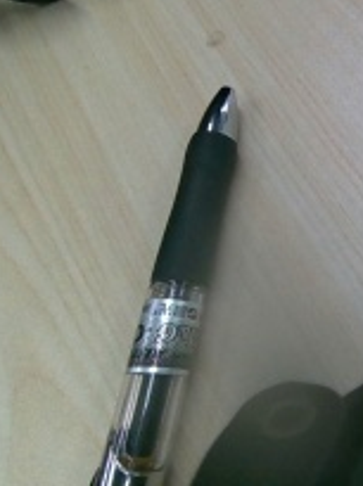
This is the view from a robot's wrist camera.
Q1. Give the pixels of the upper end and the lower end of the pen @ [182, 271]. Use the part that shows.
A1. [229, 88] and [128, 485]

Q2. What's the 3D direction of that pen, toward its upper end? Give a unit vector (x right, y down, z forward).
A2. x=0.20, y=-0.94, z=0.28

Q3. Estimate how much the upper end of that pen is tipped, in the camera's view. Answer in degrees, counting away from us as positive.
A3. 15

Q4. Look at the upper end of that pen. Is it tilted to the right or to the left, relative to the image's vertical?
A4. To the right.

